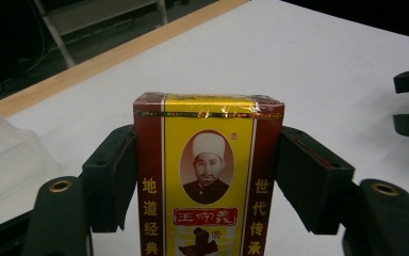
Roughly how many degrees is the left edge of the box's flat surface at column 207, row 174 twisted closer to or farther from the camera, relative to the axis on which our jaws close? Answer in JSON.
{"direction": "none", "degrees": 0}
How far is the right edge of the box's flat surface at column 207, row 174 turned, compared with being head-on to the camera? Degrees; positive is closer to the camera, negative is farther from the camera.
-6
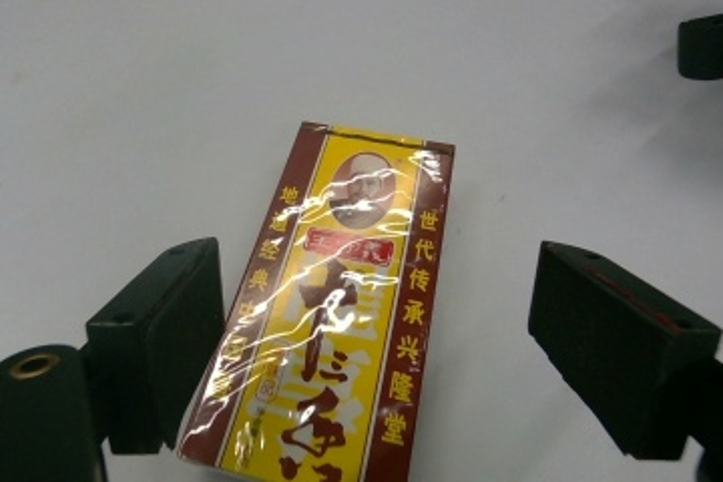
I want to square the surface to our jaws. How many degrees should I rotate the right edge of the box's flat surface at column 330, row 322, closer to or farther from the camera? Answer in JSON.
{"turn": "farther", "degrees": 2}
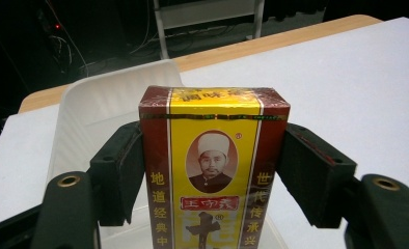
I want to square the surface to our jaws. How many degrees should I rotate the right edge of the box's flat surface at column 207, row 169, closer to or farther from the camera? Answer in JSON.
{"turn": "none", "degrees": 0}
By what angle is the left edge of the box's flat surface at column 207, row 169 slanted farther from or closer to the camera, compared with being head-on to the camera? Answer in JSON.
{"direction": "closer", "degrees": 5}
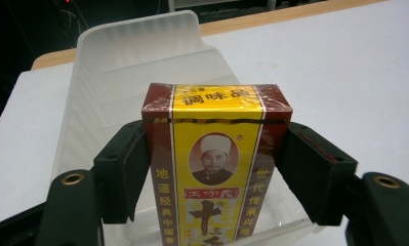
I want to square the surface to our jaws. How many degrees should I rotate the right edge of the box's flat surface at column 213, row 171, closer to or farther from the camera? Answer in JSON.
{"turn": "none", "degrees": 0}
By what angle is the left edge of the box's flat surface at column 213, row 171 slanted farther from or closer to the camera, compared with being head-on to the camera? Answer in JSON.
{"direction": "closer", "degrees": 7}
